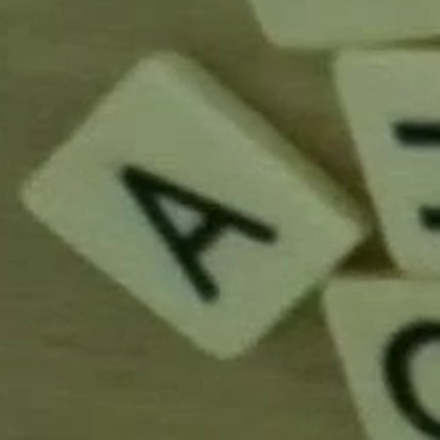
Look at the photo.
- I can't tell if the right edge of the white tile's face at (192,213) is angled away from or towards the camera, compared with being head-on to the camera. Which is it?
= towards
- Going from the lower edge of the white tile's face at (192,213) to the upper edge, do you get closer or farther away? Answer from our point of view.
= closer
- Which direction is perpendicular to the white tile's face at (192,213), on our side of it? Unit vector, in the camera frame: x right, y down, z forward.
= x=-0.51, y=0.35, z=-0.79
